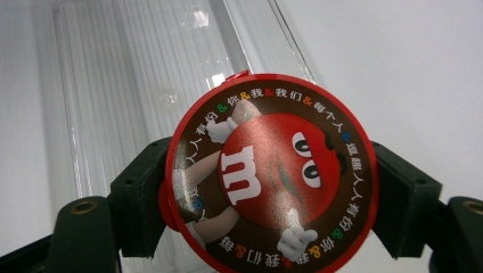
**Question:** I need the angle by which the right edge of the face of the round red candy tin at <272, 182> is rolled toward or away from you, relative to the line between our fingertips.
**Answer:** Away from me by 1°.

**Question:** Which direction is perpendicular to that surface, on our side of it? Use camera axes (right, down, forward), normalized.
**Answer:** x=0.03, y=-0.22, z=-0.97

